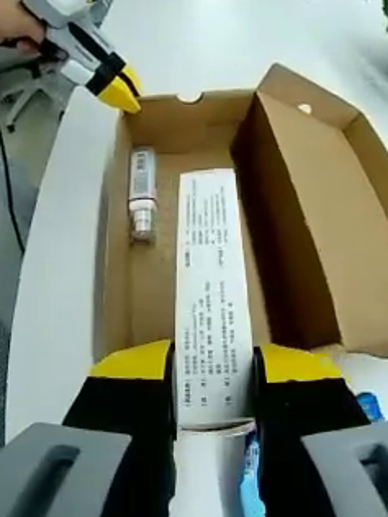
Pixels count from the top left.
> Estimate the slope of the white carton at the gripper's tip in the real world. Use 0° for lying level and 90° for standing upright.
4°
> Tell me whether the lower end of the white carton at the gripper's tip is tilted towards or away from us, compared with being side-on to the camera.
towards
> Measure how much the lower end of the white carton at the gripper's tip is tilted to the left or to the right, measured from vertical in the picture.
left by 1°
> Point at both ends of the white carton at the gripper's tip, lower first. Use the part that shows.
x=211, y=432 and x=214, y=169
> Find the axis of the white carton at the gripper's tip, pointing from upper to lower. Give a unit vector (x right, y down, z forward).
x=-0.04, y=0.90, z=-0.44
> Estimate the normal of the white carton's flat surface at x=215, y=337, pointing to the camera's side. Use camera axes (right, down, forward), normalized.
x=-0.05, y=-0.42, z=-0.91
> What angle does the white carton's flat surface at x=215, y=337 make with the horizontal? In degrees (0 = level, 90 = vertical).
5°
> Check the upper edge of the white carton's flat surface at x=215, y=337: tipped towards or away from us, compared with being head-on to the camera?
away
